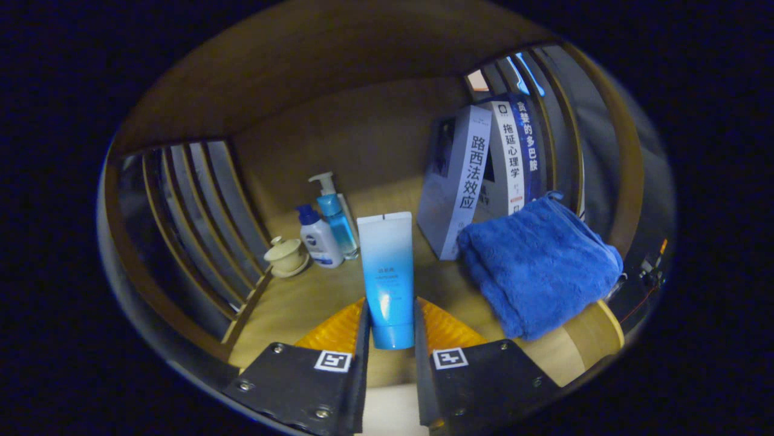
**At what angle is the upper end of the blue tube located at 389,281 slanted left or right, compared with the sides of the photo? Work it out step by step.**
Ends: upper 387,212; lower 392,349
Result: Left by 2°

